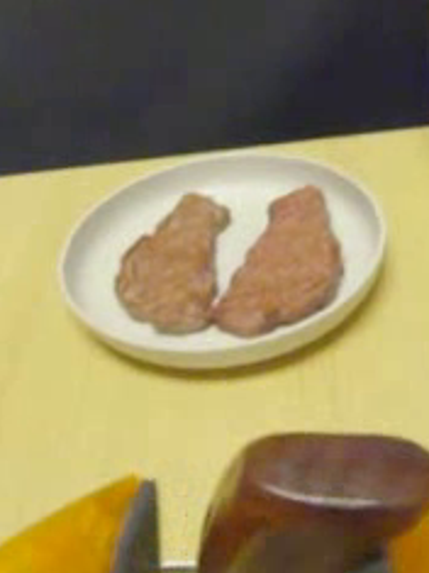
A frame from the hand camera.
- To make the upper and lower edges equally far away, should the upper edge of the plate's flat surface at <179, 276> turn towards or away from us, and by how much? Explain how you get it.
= Normal (right, down, forward): x=-0.22, y=-0.71, z=-0.67
Result: turn it towards us by 48°
